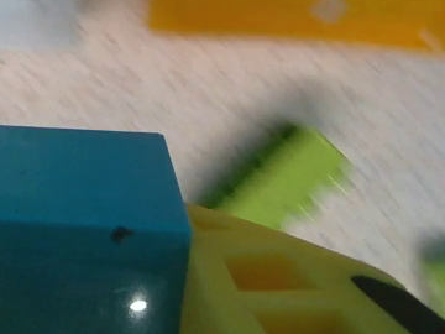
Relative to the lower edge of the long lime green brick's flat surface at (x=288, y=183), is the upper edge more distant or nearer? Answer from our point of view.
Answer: Nearer.
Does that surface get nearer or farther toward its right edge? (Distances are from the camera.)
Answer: Farther.
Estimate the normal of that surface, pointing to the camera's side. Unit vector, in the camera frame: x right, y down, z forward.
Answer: (0.21, 0.20, -0.96)
